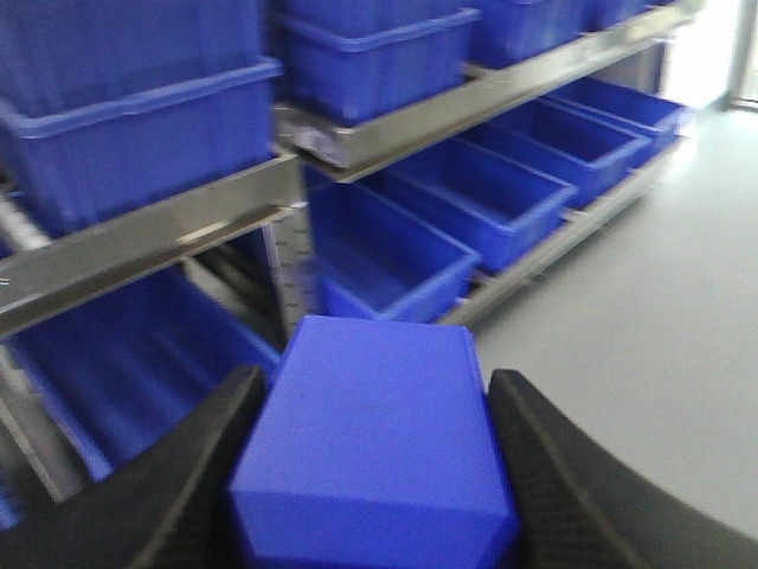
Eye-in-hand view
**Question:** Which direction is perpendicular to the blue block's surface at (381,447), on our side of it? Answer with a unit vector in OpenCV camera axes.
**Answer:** [0.03, -0.93, -0.37]

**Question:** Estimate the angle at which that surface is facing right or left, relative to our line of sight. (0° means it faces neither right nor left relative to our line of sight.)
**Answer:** 3° right

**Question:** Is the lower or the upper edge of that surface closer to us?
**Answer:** the lower edge

